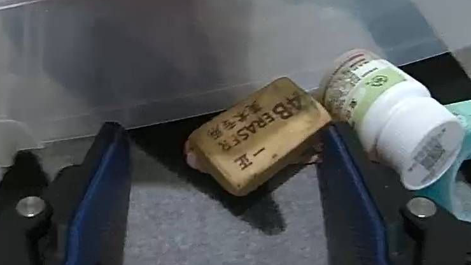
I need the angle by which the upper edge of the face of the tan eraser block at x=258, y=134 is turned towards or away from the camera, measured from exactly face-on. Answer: 22 deg away from the camera
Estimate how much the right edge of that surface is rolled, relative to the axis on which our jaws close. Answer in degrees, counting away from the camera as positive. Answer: -4
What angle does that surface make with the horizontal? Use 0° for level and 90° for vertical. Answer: 9 deg
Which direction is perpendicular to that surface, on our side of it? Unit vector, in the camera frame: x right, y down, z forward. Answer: x=-0.04, y=-0.38, z=-0.92
